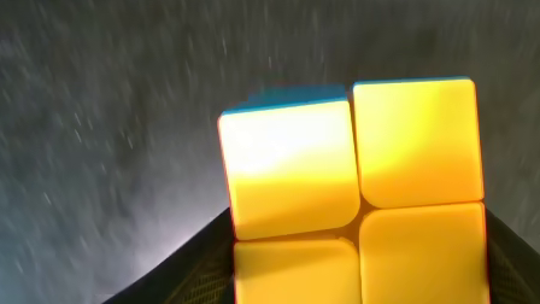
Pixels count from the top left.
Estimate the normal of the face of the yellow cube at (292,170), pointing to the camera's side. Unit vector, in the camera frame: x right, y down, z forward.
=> (-0.19, 0.07, -0.98)
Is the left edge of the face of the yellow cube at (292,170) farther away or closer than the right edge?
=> farther away
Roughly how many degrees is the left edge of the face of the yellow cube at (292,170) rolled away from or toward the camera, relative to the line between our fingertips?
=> 2° toward the camera
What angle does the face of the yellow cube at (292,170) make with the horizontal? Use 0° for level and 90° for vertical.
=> 2°
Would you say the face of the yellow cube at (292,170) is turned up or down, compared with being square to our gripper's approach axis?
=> up
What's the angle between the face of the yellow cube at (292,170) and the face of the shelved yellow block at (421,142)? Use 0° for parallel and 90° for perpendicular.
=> 2°
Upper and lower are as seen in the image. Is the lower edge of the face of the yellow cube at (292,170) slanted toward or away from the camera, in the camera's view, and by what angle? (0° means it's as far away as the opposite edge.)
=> 7° away from the camera
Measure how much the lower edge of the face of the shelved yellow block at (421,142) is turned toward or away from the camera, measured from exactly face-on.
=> 4° away from the camera
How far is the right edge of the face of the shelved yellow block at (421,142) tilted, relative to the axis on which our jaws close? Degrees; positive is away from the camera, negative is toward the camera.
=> 4
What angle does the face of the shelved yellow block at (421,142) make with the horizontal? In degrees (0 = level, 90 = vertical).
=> 4°
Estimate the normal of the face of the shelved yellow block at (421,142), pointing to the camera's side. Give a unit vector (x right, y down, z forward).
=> (-0.16, 0.09, -0.98)
